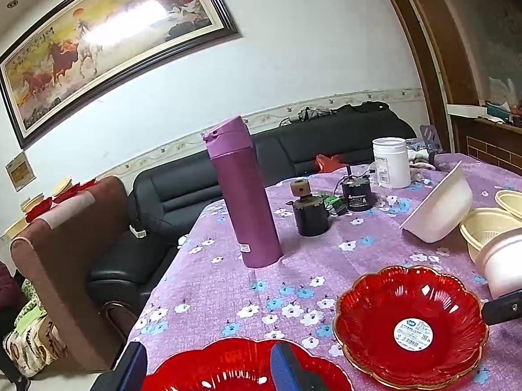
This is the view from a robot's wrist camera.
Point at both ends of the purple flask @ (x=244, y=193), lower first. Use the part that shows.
(x=267, y=266) and (x=219, y=122)
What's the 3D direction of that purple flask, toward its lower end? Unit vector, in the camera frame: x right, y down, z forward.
[0.28, 0.94, 0.16]
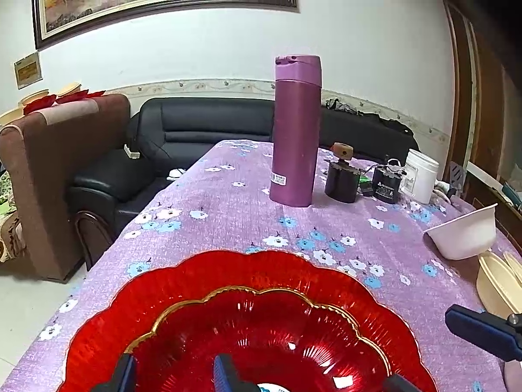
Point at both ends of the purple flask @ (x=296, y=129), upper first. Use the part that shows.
(x=295, y=53) and (x=290, y=206)
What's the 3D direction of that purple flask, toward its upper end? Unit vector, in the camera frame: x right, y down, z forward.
[0.09, -0.96, -0.26]
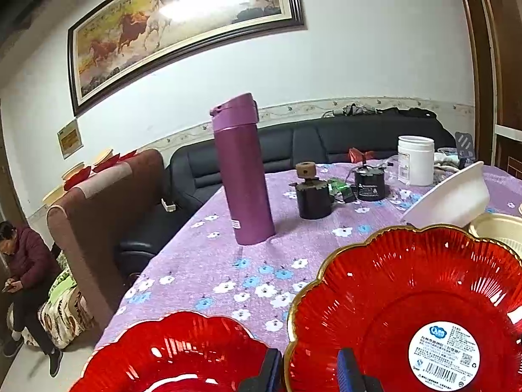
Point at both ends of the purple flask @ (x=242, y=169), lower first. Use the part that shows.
(x=257, y=243) and (x=230, y=96)
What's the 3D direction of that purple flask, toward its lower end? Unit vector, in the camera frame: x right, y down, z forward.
[0.19, 0.97, 0.17]
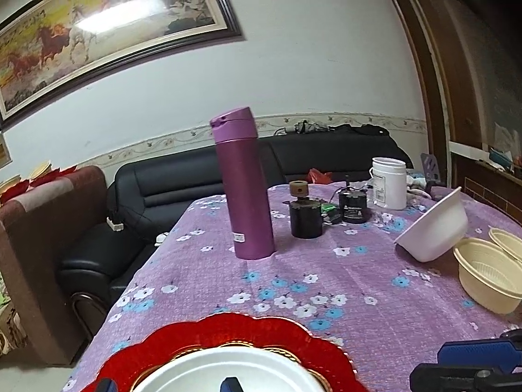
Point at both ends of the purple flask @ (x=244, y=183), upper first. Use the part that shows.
(x=230, y=109) and (x=255, y=259)
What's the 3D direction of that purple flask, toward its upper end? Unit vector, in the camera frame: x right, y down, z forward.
[-0.11, -0.99, -0.11]
